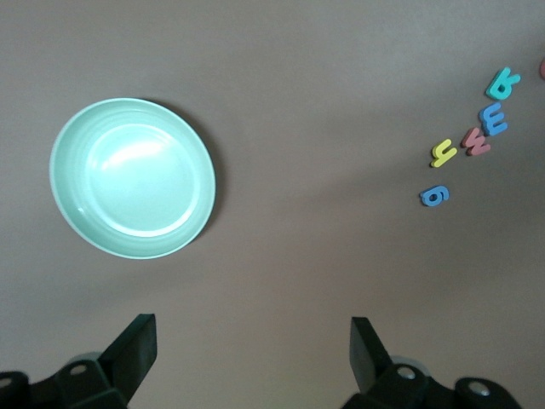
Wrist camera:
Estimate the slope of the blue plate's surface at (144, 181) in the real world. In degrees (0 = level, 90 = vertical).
1°
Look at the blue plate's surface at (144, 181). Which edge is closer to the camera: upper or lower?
the upper edge
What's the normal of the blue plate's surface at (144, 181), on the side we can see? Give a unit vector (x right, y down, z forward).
[0.01, 0.25, -0.97]
